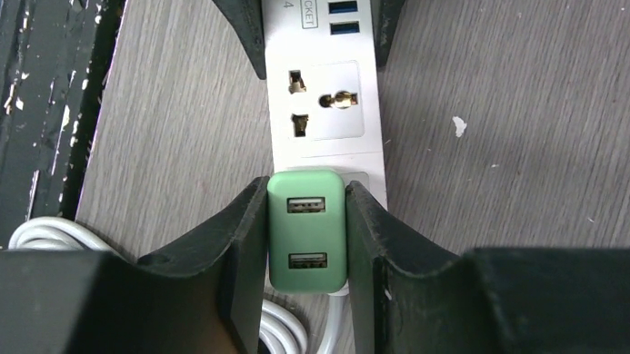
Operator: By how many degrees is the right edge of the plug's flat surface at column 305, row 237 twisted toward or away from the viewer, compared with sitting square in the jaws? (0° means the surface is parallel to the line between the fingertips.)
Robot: away from the viewer by 2 degrees
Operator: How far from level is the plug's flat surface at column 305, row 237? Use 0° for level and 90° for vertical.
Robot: 9 degrees
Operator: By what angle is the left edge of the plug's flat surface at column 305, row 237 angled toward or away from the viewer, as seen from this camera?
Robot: toward the viewer by 1 degree
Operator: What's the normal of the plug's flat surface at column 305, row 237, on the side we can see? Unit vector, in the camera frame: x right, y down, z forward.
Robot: [0.04, 0.04, -1.00]
